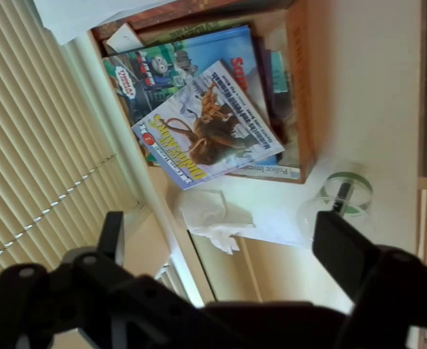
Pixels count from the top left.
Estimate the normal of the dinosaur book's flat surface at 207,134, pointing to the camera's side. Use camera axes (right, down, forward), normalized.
[-0.41, 0.60, -0.68]
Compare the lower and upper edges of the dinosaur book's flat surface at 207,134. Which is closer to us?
upper
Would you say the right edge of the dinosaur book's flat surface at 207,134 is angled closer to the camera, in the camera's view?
yes
